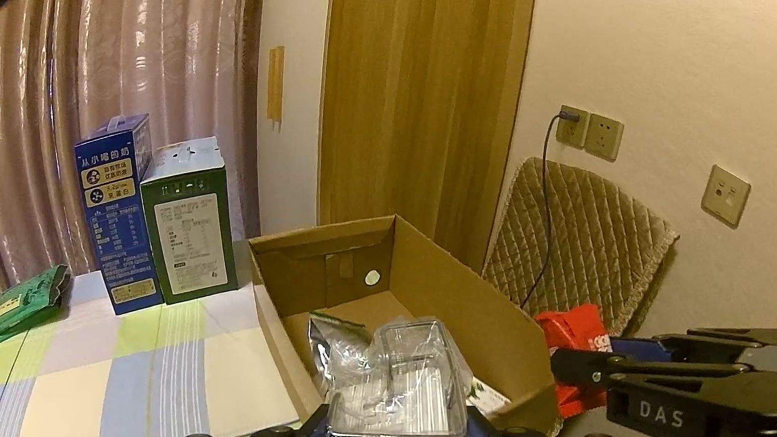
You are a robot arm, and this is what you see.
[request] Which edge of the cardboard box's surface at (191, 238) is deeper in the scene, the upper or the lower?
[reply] The lower edge
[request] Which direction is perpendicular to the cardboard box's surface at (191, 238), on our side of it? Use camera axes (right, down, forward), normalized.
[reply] x=0.44, y=0.38, z=-0.81
